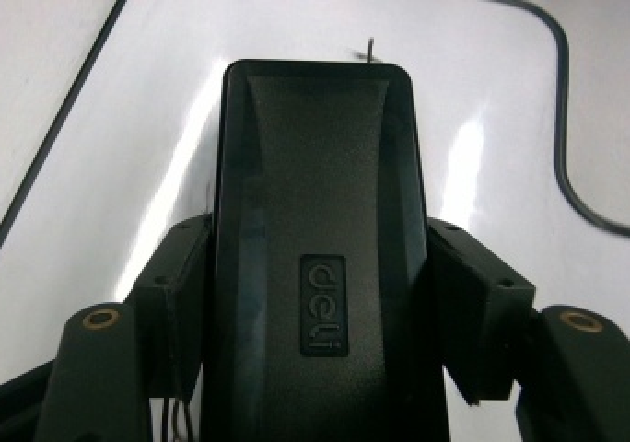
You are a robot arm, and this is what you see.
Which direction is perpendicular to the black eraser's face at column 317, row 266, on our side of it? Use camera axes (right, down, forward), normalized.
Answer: (0.12, -0.31, -0.94)
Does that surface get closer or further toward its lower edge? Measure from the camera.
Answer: closer
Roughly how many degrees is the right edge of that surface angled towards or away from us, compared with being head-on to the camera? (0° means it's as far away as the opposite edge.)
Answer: away from us by 7 degrees
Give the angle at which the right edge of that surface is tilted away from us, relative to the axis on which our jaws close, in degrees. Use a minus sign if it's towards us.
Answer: 2
